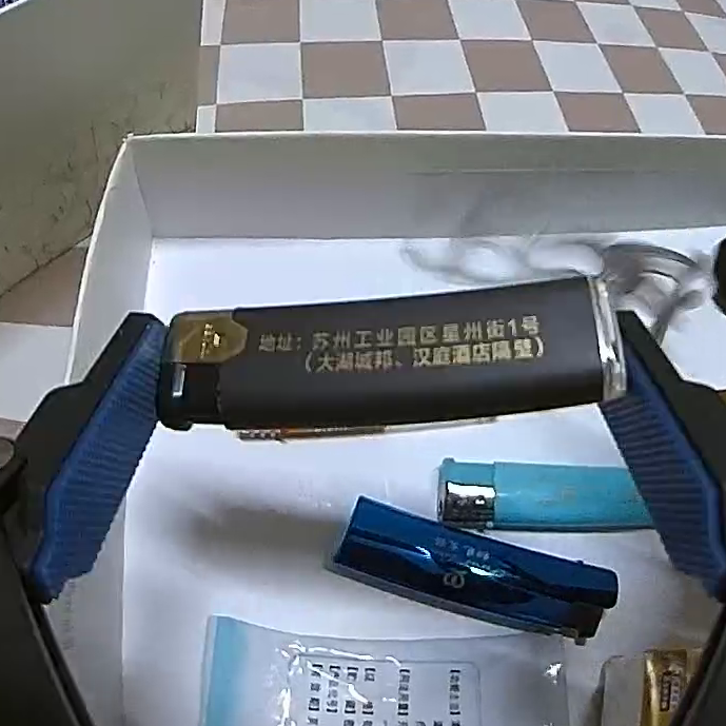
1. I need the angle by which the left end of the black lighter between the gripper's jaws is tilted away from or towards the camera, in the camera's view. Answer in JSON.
{"direction": "away", "degrees": 6}
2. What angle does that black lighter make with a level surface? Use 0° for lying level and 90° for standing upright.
14°
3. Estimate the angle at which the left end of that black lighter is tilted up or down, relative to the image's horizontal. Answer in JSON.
{"direction": "down", "degrees": 5}
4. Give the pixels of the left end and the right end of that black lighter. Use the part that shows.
(156, 378) and (620, 335)
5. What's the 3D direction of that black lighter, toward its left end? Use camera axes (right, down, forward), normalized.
x=-0.99, y=0.09, z=0.14
